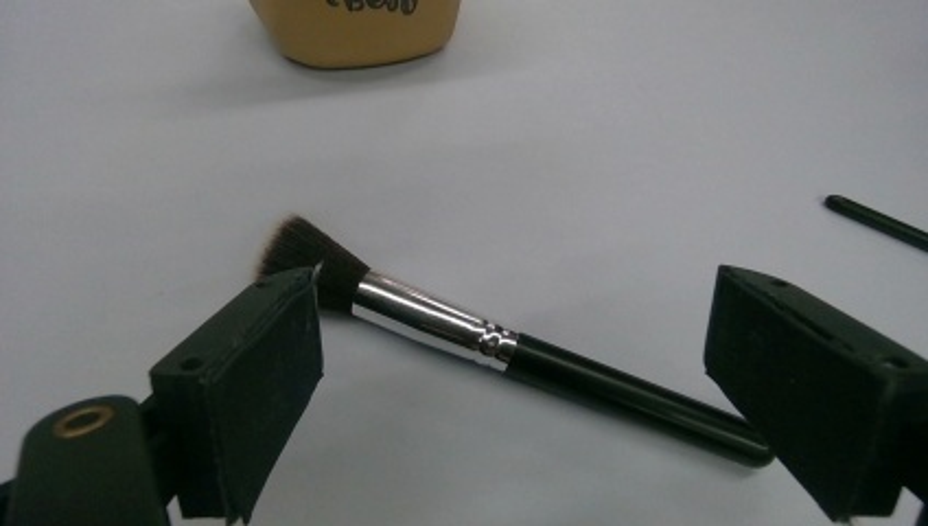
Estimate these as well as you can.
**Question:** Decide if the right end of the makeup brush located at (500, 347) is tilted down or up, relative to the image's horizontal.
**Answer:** down

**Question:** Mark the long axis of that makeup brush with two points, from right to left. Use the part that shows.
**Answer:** (772, 455) and (264, 253)

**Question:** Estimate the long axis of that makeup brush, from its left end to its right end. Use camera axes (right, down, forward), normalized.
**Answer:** x=0.93, y=0.36, z=-0.09

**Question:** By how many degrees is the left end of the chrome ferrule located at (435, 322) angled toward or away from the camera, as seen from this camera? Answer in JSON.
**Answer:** {"direction": "away", "degrees": 7}

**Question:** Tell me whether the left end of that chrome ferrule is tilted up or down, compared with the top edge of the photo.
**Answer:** up

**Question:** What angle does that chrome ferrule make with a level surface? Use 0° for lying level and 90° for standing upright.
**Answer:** 0 deg

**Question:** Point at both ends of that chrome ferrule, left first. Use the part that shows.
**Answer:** (356, 290) and (512, 353)

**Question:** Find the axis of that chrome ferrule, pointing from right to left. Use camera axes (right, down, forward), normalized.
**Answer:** x=-0.93, y=-0.36, z=0.11

